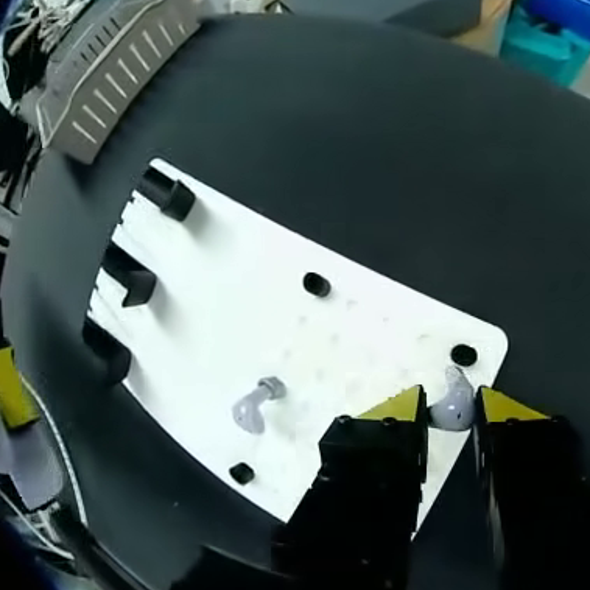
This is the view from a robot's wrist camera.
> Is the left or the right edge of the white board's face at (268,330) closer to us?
the right edge
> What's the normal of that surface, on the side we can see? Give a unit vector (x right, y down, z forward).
x=-0.40, y=-0.14, z=-0.91
